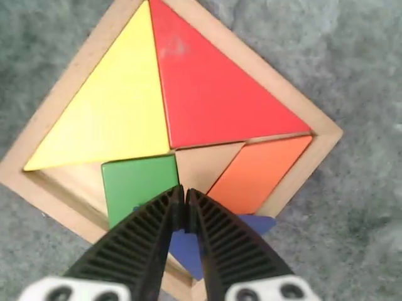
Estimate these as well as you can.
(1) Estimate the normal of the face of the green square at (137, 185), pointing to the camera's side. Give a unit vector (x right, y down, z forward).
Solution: (0.07, 0.18, -0.98)
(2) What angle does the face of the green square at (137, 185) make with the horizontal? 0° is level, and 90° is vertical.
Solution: 1 deg
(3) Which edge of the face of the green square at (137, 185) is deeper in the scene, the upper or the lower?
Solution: lower
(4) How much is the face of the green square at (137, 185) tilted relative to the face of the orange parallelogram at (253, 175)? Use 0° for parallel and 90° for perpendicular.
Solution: 2 deg
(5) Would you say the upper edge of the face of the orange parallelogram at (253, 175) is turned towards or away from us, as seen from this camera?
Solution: towards
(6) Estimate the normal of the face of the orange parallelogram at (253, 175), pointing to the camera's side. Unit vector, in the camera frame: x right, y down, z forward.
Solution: (0.05, 0.17, -0.98)
